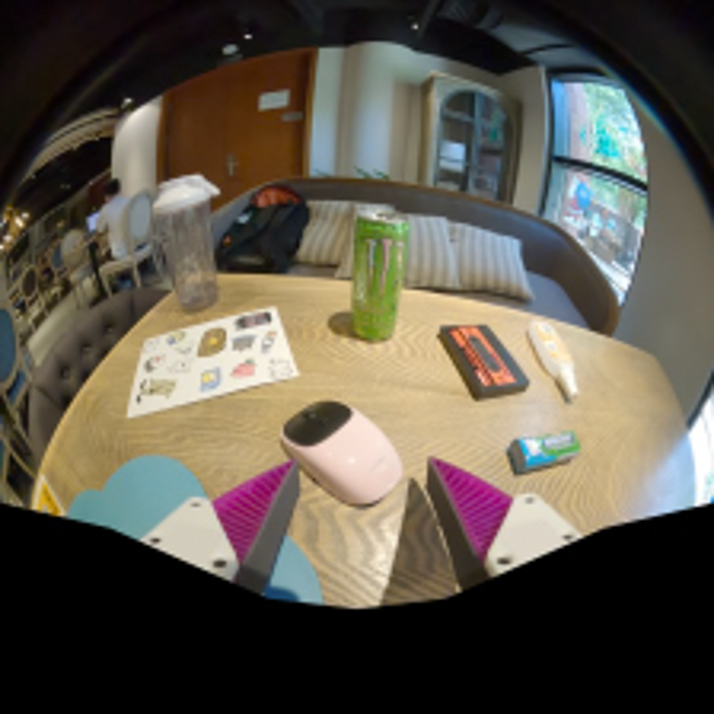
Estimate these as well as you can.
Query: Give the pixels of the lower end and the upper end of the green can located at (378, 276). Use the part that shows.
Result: (371, 339) and (383, 213)
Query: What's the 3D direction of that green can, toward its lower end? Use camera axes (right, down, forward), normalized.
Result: [-0.05, 0.76, 0.65]
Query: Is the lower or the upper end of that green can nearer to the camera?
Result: the upper end
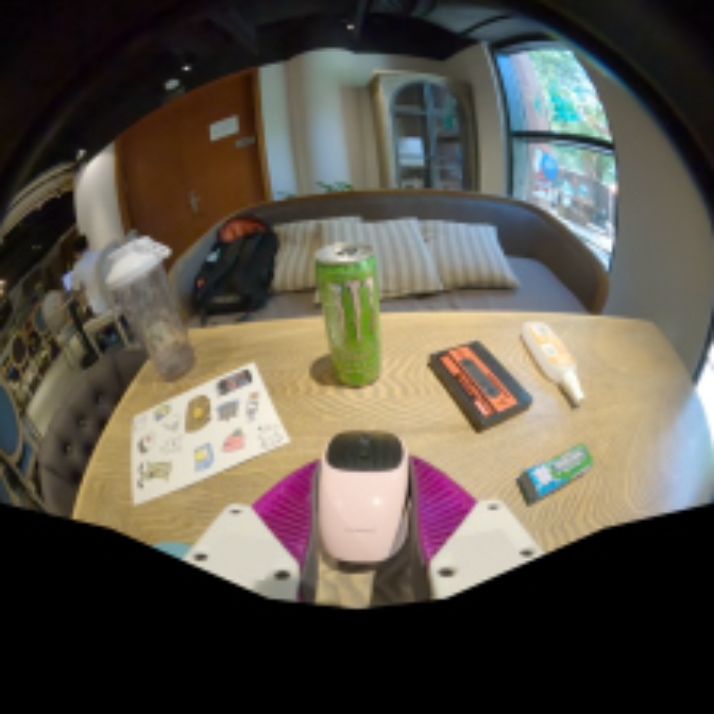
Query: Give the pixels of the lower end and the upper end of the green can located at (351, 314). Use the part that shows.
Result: (359, 385) and (342, 243)
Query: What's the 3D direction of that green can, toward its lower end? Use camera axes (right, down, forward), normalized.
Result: [0.09, 0.79, 0.61]
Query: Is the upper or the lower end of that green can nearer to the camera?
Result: the upper end
